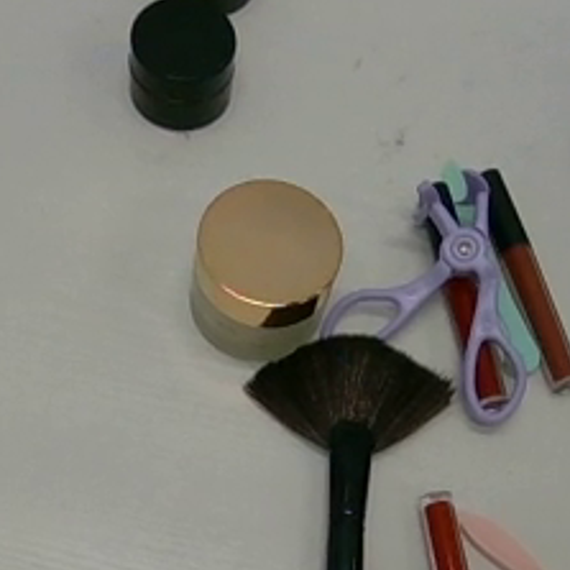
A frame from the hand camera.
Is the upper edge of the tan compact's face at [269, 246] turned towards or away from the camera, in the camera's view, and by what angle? Away by 30°
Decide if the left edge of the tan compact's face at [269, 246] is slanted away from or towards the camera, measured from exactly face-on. Towards
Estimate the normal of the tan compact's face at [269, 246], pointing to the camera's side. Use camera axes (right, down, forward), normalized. (0.14, -0.47, -0.87)
